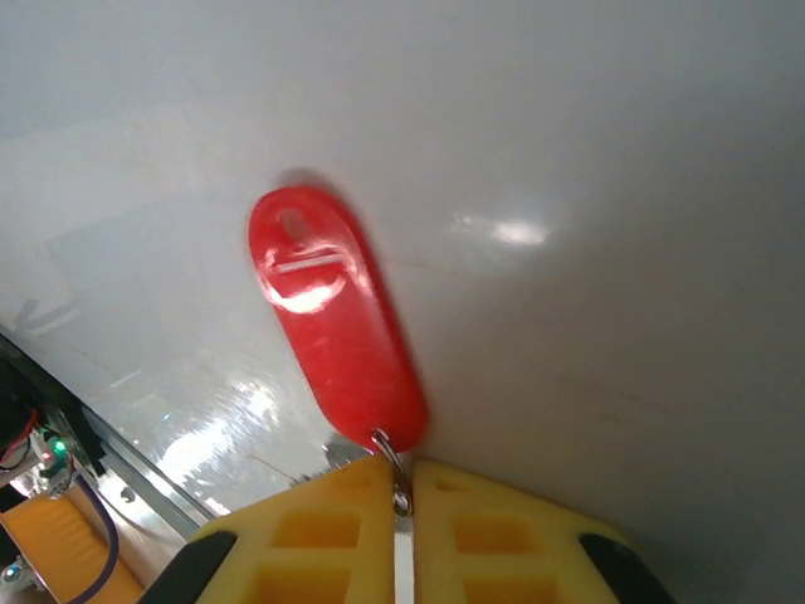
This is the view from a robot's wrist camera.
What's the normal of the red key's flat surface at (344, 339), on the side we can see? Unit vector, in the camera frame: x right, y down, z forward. x=-0.35, y=0.47, z=-0.81
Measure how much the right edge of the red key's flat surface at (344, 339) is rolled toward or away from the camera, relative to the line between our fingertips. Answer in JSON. {"direction": "toward", "degrees": 20}
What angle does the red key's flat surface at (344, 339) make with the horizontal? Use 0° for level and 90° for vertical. 17°
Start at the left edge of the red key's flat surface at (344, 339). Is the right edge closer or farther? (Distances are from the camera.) closer
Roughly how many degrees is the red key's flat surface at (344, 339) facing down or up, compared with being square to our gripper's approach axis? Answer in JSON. {"direction": "down", "degrees": 3}
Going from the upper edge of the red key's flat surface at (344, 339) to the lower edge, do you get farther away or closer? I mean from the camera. farther away
